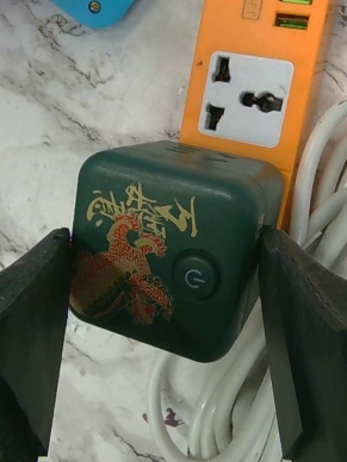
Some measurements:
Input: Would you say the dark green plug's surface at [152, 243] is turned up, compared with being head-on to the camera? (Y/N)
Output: N
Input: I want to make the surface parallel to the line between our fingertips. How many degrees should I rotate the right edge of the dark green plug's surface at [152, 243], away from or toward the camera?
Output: turn it 17° away from the camera
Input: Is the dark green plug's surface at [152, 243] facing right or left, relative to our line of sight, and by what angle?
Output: 23° left
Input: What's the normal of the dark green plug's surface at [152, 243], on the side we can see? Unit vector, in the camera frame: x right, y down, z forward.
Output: [-0.34, 0.20, -0.92]
